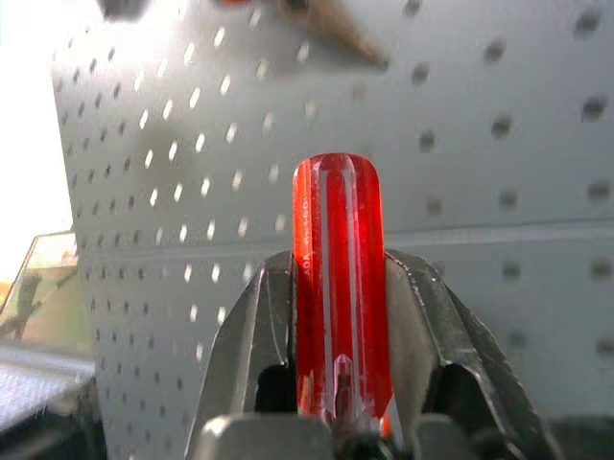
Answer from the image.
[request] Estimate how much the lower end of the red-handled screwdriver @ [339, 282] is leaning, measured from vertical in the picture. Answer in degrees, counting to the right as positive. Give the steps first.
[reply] Ends: lower [345, 421]; upper [334, 153]
Result: 2
